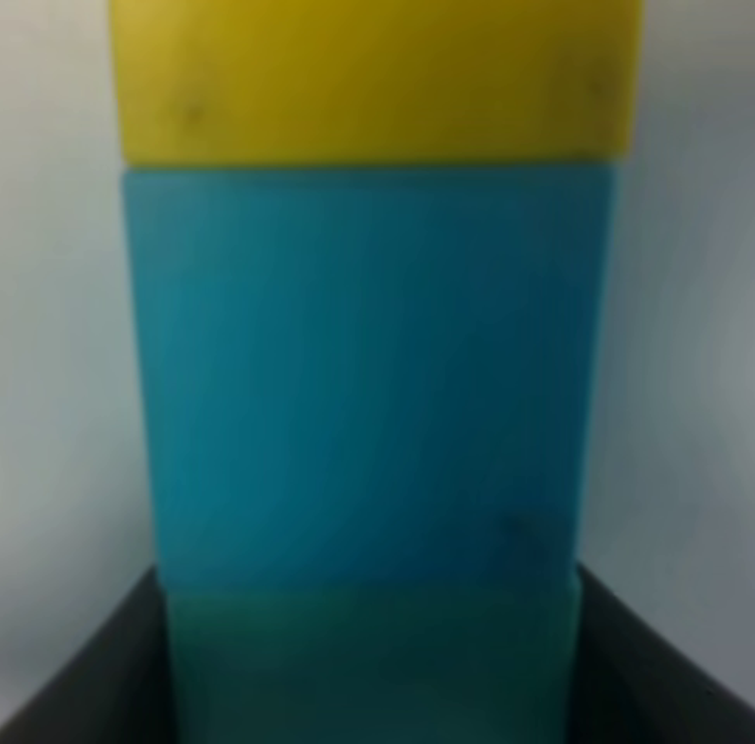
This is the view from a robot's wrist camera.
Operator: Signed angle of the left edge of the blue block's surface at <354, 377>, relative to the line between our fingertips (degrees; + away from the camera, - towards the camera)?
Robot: 1
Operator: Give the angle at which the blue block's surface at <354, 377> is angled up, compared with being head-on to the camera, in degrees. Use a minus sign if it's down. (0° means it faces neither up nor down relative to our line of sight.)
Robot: -20
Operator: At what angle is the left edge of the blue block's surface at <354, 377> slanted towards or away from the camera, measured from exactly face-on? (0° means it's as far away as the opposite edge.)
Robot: 2° towards
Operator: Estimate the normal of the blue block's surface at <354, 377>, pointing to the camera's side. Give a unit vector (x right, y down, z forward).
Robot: x=0.06, y=0.34, z=-0.94
